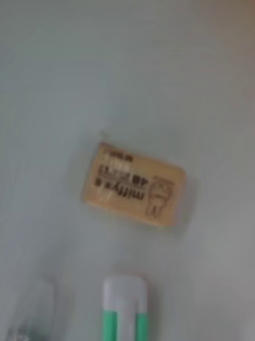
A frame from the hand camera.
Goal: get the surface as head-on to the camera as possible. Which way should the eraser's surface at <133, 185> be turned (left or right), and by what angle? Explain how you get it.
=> Normal (right, down, forward): (0.13, -0.04, -0.99)
Result: Turn it 8 degrees left
